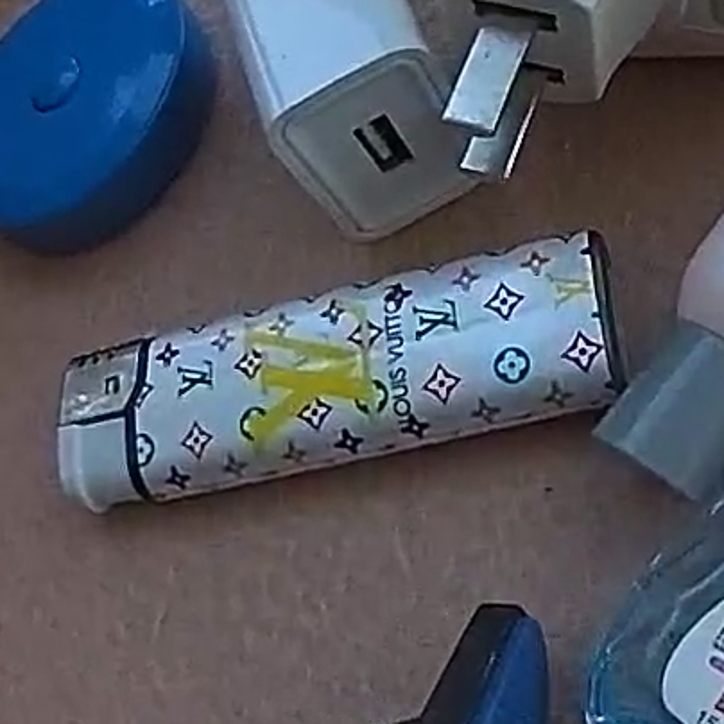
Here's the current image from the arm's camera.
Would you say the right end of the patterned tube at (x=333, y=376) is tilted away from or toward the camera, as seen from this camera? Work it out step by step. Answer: Ends: right (x=617, y=307); left (x=53, y=449)
Axis, left to right (right, down, forward): x=0.91, y=-0.22, z=-0.34
Result: Toward.
